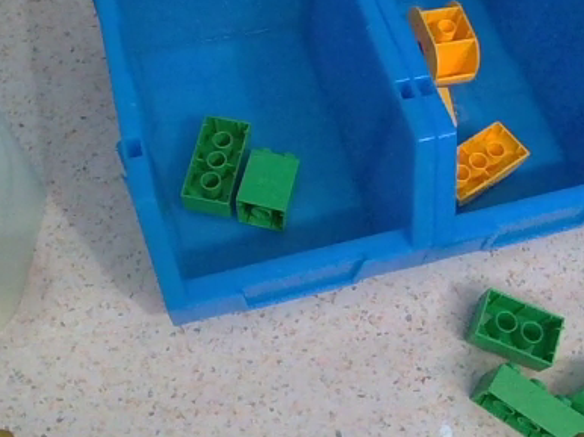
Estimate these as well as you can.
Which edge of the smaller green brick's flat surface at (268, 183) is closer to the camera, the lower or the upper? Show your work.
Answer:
Normal (right, down, forward): [0.03, -0.43, -0.90]
Result: Lower
